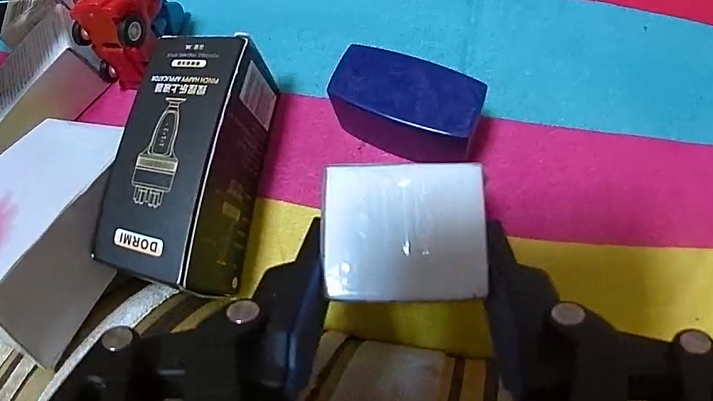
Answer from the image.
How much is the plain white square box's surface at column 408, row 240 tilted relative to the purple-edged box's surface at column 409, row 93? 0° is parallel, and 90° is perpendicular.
5 deg
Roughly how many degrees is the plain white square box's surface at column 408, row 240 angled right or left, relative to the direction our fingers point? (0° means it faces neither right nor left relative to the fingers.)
1 deg left
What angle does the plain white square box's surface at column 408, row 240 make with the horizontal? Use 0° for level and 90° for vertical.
5 deg
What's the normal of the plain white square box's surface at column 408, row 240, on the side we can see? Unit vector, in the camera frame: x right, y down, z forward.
[-0.12, -0.21, -0.97]
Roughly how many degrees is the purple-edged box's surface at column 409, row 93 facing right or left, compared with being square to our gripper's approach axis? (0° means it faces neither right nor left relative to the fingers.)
7 deg left
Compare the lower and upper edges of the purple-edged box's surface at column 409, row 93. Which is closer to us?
The lower edge
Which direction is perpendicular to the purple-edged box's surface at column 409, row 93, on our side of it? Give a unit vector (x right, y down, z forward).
[-0.21, -0.17, -0.96]
